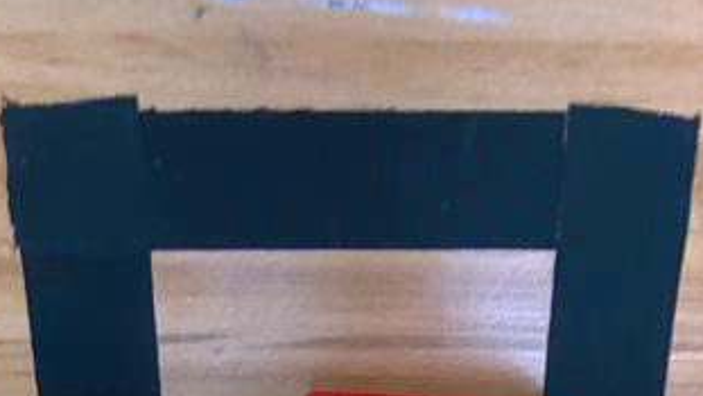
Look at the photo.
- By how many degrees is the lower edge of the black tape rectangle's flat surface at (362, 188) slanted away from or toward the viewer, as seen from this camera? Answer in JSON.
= {"direction": "away", "degrees": 1}
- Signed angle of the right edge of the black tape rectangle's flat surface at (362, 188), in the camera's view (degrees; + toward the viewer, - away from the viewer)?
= -1
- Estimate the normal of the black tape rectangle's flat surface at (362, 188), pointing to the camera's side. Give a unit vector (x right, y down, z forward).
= (0.00, 0.03, -1.00)
